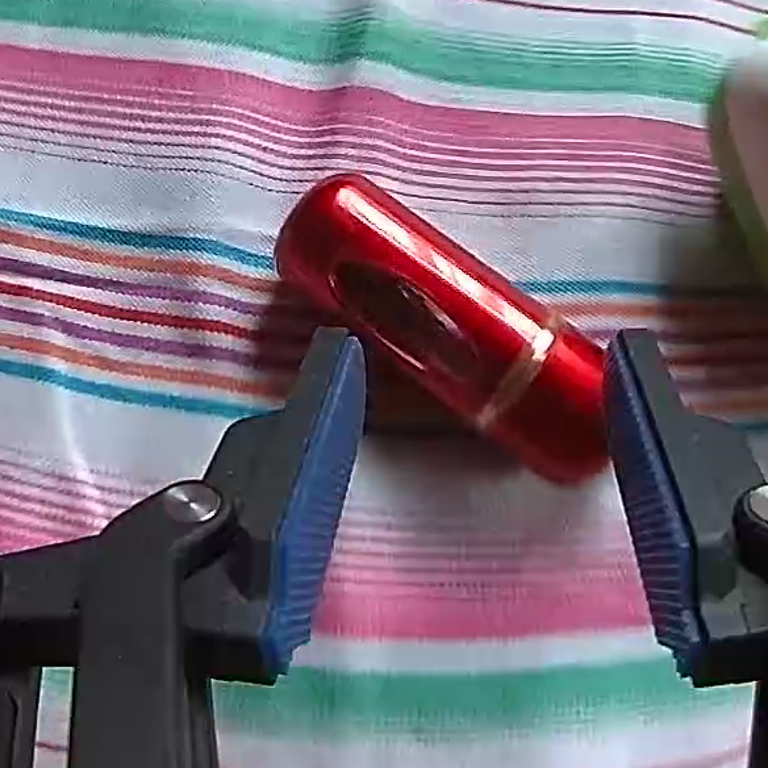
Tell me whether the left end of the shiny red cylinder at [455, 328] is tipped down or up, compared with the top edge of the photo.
Up

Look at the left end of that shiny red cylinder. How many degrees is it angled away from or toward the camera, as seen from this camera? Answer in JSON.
{"direction": "away", "degrees": 1}

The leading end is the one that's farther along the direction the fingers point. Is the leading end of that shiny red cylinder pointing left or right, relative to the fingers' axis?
Left

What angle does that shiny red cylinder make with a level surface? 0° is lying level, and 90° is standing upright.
0 degrees

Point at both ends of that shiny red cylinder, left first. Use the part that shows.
[301, 198] and [613, 453]

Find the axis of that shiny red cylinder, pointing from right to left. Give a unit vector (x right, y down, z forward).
[-0.76, -0.65, 0.03]

